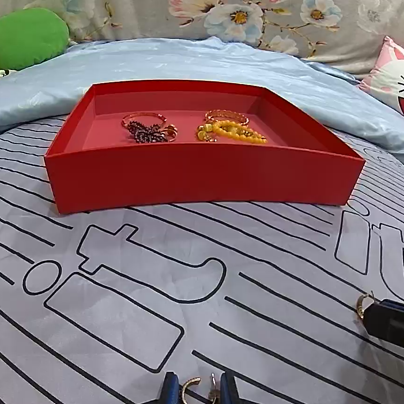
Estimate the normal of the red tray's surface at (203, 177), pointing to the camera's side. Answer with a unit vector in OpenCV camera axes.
x=0.19, y=0.60, z=-0.78
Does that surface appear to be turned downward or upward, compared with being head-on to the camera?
down
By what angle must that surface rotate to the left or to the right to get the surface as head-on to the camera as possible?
turn it 13° left
